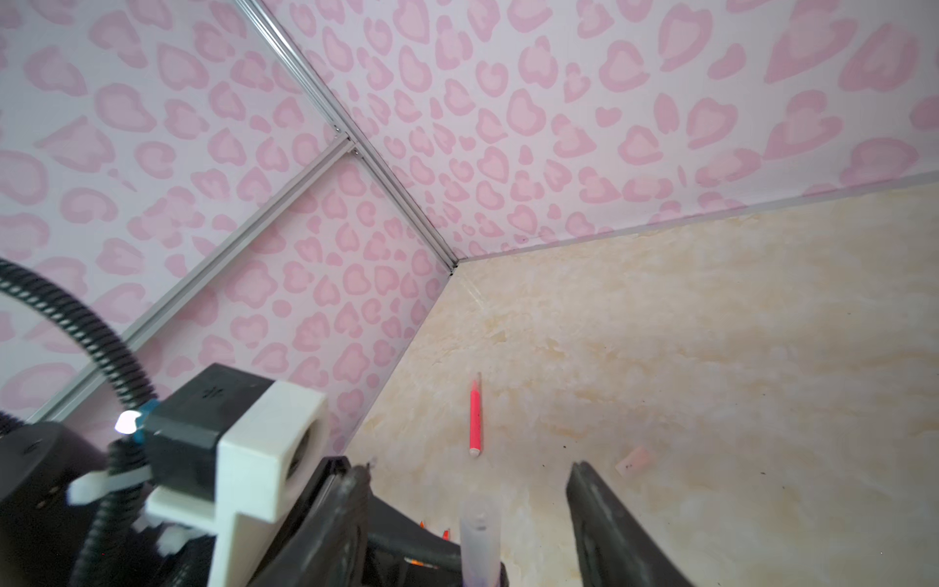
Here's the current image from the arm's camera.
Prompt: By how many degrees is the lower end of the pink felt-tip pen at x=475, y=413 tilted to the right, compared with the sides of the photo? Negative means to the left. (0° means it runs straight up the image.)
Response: 0

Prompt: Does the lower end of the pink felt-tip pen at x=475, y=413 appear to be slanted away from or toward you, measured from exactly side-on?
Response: toward me

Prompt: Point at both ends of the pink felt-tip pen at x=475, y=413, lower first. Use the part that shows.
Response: x=475, y=456 and x=475, y=373

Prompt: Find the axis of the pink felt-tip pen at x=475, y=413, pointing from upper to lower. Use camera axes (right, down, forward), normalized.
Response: x=-0.02, y=0.59, z=-0.81

